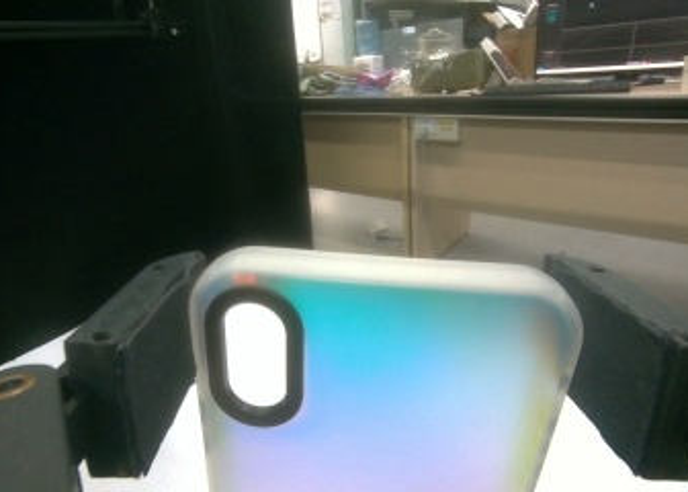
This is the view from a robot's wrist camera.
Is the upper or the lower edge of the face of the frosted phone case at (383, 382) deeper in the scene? Lower
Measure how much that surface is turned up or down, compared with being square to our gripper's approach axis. 1 degree up
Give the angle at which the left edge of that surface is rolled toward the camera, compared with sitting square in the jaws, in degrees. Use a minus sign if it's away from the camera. -4
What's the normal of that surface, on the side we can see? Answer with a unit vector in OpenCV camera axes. x=-0.04, y=0.28, z=-0.96
